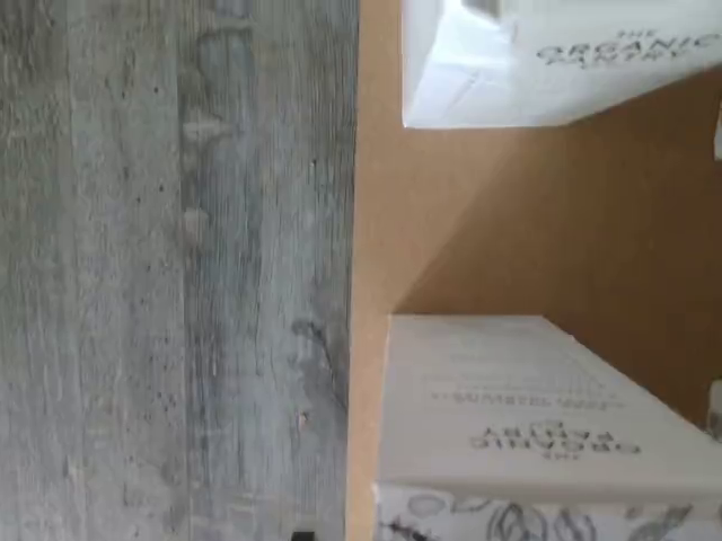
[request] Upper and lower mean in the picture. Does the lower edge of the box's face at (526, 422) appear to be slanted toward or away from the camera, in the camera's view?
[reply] Toward
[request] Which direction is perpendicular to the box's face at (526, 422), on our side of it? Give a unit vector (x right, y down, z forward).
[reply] [0.00, -1.00, -0.08]
